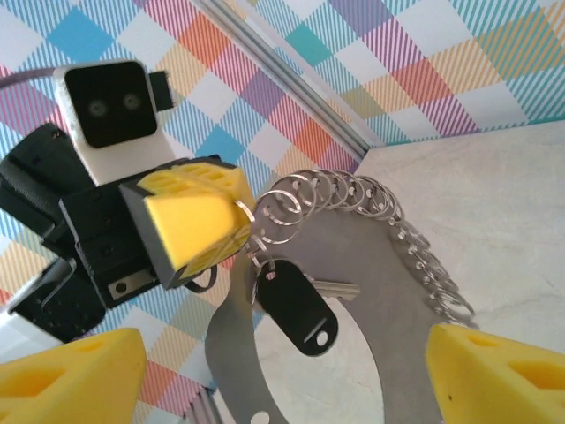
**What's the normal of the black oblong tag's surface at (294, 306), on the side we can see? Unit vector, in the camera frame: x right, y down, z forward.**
[0.26, -0.05, -0.96]

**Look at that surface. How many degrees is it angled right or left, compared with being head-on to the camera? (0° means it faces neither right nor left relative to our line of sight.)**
Right by 17 degrees.

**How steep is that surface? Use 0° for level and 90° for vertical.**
78 degrees.

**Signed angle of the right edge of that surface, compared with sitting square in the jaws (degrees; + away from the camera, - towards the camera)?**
15

